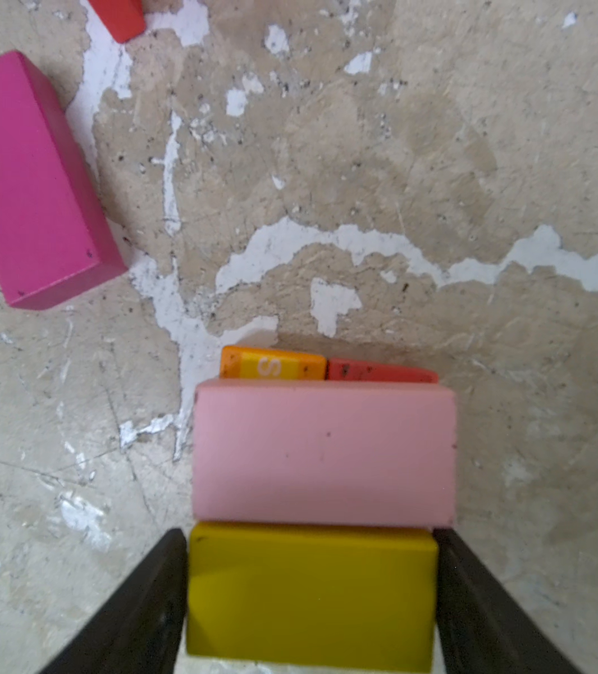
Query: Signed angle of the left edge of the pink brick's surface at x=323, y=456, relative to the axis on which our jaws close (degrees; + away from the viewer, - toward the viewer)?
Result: 1
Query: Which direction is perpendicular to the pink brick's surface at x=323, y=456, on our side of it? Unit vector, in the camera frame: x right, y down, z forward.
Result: (-0.03, 0.01, -1.00)
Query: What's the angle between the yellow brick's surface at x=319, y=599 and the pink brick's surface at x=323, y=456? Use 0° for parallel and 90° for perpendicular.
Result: 3°.
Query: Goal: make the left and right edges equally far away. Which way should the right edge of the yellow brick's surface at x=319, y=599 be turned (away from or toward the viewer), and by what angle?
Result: Turn it 3° toward the viewer.
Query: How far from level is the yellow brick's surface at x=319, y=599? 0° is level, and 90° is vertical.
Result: 3°.
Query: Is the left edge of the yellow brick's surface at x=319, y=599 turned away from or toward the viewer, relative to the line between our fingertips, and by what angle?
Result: 1° toward.
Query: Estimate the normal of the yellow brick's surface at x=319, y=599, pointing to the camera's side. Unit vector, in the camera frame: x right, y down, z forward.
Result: (0.00, 0.05, -1.00)
